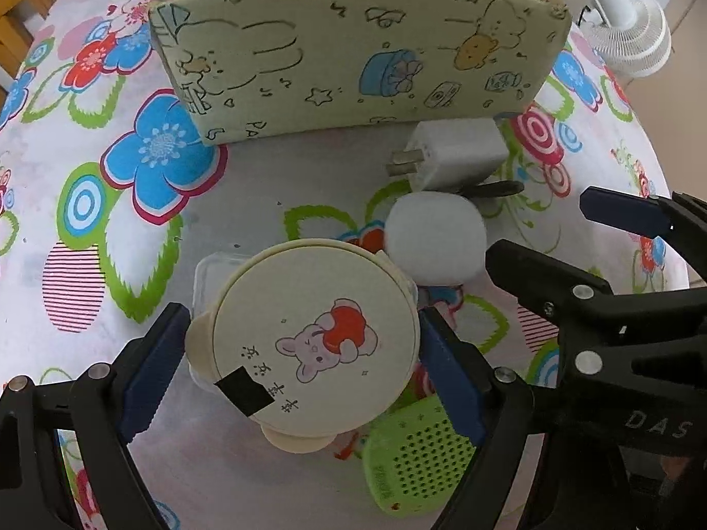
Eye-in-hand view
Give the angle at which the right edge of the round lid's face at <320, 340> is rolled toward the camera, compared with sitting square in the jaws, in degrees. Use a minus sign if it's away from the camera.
0
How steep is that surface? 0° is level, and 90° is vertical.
8°
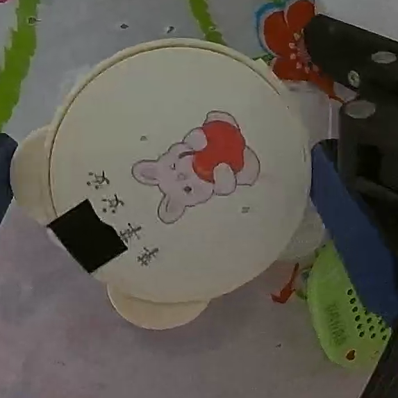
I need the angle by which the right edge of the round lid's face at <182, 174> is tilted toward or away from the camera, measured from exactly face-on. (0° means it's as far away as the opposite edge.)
away from the camera by 7°
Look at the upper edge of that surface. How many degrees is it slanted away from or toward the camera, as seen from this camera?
toward the camera by 4°
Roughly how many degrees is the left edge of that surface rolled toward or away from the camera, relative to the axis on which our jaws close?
toward the camera by 3°
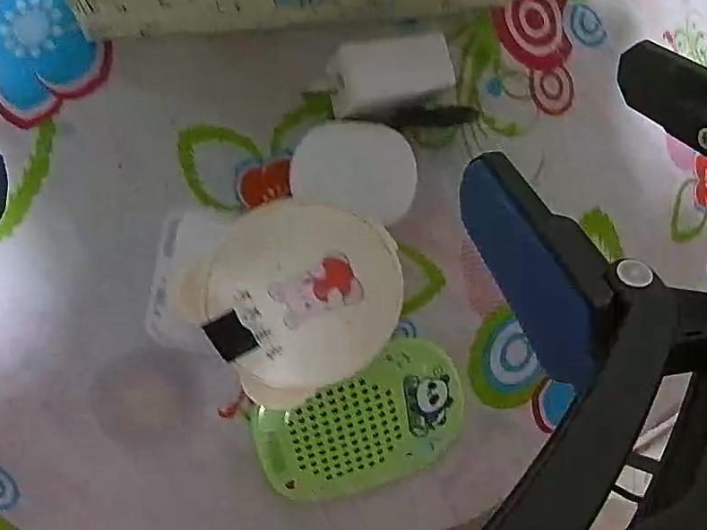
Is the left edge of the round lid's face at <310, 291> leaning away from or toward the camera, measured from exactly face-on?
toward the camera
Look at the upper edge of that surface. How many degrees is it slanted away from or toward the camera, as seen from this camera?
toward the camera by 5°
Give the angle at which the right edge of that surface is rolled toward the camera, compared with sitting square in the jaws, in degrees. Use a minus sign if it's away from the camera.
-1
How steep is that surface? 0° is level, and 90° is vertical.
1°
